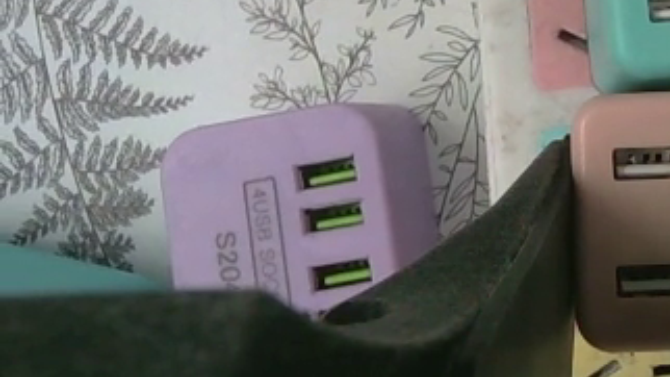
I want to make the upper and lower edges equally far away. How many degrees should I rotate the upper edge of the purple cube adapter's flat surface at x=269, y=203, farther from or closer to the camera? turn it 4 degrees farther from the camera
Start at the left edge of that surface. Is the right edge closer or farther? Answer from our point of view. closer
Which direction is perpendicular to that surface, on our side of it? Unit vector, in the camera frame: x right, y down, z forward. x=-0.39, y=0.06, z=-0.92
